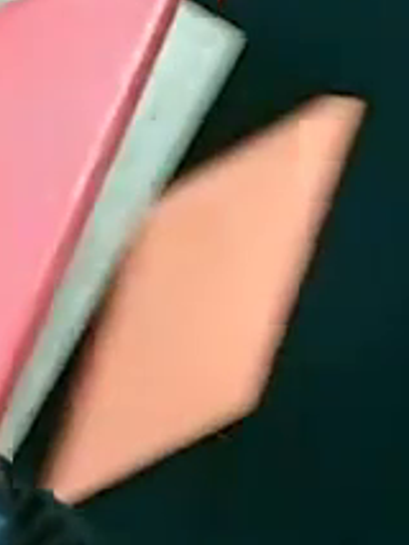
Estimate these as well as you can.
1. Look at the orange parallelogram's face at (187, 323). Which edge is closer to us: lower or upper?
upper
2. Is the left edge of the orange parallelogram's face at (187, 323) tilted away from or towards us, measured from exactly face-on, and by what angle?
17 deg towards
